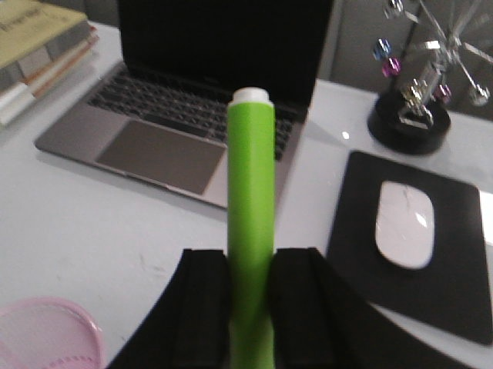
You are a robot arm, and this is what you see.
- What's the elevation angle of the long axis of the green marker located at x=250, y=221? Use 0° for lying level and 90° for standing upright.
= 39°
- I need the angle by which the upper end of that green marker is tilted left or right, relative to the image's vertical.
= 0°
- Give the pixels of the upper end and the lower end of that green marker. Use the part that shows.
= x=251, y=88 and x=249, y=368
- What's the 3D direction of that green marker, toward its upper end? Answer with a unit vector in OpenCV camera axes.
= x=0.01, y=-1.00, z=0.02
